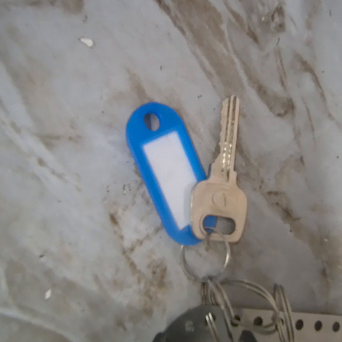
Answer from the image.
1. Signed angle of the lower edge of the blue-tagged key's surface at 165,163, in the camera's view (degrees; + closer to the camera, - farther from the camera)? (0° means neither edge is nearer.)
6
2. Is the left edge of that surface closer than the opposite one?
yes
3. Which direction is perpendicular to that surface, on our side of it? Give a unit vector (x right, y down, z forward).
[0.31, -0.07, -0.95]
